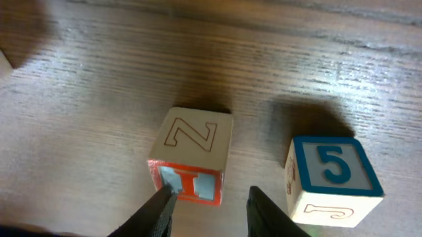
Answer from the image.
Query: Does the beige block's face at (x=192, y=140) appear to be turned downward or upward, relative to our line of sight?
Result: Up.
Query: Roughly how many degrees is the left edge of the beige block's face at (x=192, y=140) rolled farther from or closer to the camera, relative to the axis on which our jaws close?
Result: Closer by 3°.
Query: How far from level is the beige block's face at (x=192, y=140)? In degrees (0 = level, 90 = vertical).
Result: 90°.
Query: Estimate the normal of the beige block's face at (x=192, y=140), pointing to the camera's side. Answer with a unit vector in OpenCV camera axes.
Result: [0.06, -0.71, -0.70]
